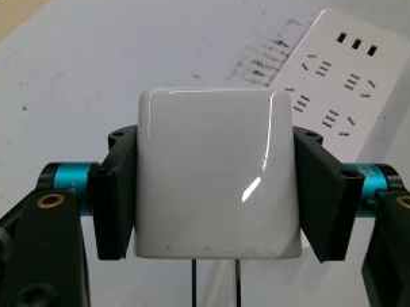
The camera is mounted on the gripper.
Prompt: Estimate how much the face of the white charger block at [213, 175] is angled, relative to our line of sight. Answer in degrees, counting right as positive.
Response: 3

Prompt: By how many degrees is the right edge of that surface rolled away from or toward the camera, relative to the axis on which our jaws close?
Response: toward by 3°

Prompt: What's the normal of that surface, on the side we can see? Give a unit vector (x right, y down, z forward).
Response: (0.02, -0.11, -0.99)

